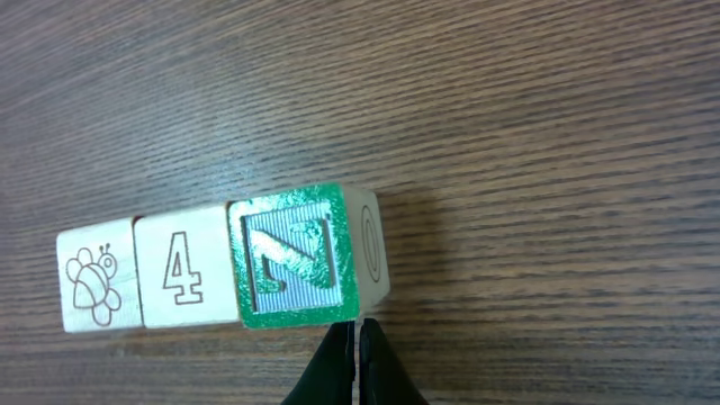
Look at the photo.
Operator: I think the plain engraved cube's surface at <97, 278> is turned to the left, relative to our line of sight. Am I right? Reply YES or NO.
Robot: YES
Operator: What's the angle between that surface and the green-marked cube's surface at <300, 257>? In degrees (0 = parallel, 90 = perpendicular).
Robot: 2°.
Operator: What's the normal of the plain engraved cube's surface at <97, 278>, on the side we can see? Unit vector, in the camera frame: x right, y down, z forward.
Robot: (-0.30, -0.04, -0.95)
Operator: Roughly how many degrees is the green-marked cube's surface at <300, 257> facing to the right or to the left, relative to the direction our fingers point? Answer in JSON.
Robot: {"direction": "left", "degrees": 18}
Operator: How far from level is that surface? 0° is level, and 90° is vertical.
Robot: 2°.
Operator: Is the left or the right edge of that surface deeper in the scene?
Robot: Left.
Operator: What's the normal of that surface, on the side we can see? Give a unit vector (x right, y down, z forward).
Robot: (-0.27, -0.04, -0.96)
